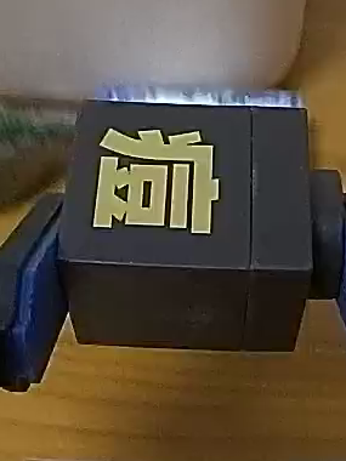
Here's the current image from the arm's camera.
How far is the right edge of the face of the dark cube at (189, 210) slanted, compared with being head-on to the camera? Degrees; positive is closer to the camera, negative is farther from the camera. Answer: -2
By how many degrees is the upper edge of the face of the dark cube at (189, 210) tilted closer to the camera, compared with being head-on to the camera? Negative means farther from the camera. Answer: -37
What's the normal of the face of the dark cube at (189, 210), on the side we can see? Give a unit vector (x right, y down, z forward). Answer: [0.01, -0.58, -0.81]
